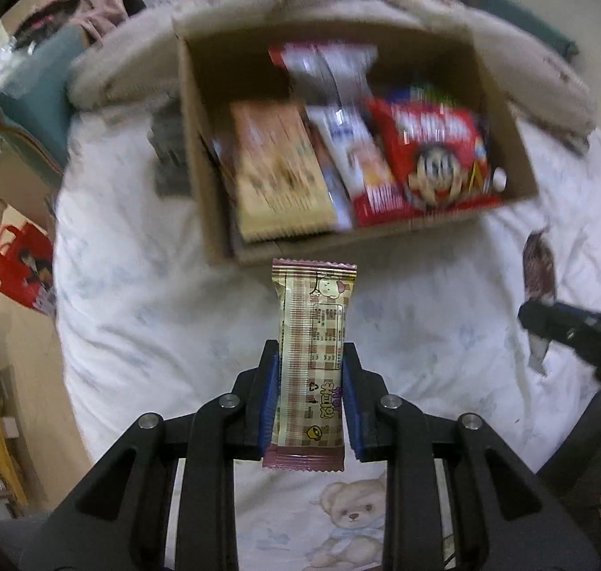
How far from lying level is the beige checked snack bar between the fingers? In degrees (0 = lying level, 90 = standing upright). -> 8°.
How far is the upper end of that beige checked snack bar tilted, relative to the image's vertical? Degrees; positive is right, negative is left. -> 4
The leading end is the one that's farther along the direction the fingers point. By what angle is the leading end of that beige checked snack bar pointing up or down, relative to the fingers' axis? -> Up by 65°.
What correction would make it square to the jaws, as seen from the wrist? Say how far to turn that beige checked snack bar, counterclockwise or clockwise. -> Turn it counterclockwise by 4°.
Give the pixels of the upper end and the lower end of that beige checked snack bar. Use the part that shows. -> column 316, row 261 and column 302, row 471
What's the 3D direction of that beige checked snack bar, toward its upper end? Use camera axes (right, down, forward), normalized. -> (0.07, -0.99, 0.14)
